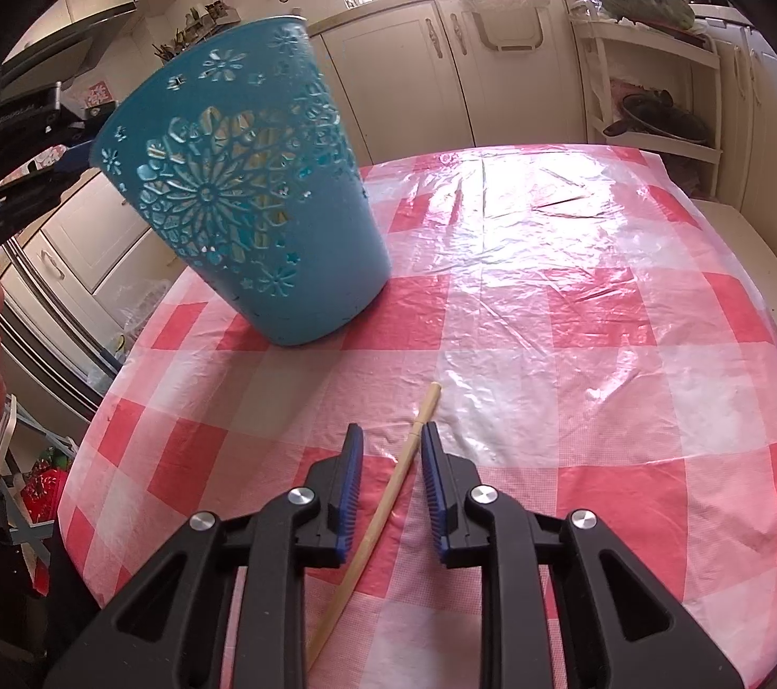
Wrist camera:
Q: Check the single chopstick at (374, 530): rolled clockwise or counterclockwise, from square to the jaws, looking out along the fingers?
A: clockwise
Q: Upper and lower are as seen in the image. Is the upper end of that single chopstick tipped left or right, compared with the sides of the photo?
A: right
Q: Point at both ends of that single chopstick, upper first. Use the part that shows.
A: (437, 382) and (304, 669)
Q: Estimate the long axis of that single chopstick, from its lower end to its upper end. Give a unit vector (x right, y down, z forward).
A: [0.39, -0.77, 0.50]
